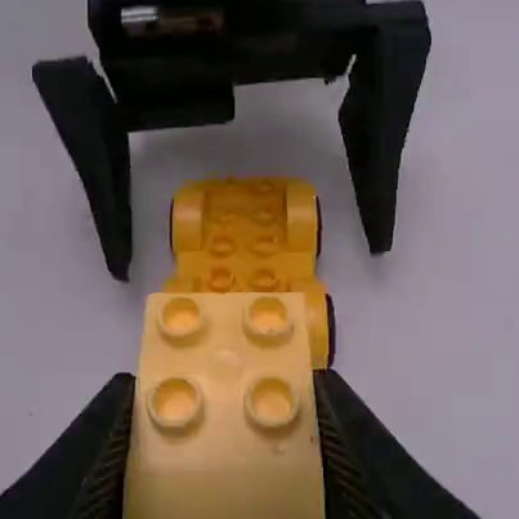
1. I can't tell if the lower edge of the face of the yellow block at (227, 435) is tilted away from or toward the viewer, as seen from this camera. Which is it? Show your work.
Normal (right, down, forward): x=0.02, y=-0.55, z=-0.84
Result: toward the viewer
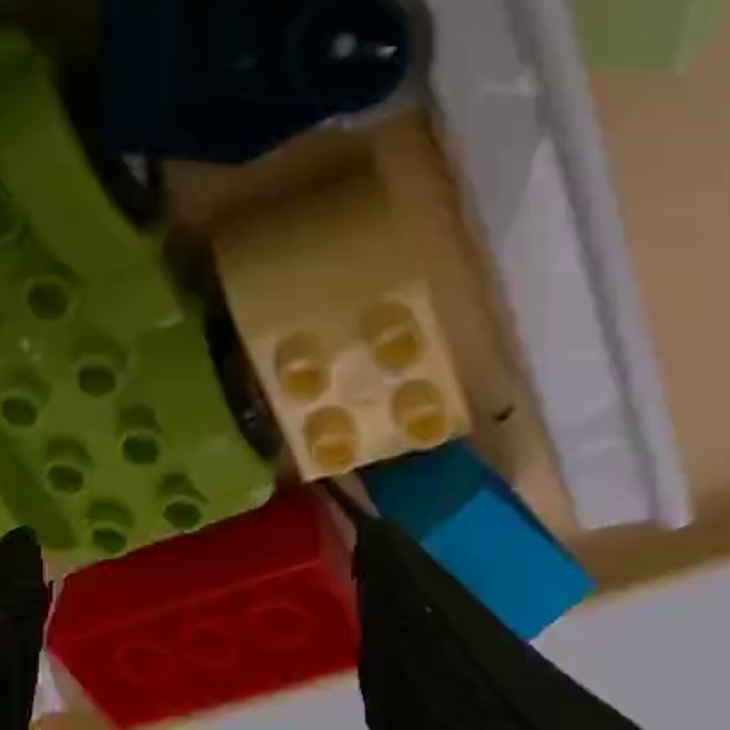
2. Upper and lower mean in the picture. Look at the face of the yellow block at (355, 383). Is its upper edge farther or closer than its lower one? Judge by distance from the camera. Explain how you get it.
Normal (right, down, forward): x=0.14, y=0.39, z=-0.91
Result: closer
